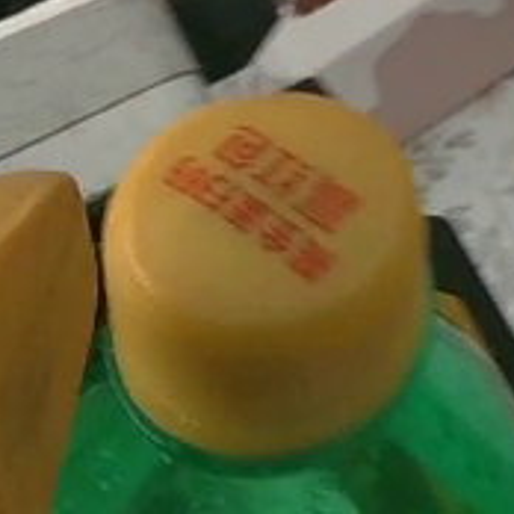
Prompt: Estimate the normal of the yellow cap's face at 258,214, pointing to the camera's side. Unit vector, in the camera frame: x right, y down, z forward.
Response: (-0.04, -0.41, -0.91)

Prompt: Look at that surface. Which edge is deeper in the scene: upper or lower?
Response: upper

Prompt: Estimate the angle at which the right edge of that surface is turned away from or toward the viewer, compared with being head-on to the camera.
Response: 3 degrees toward

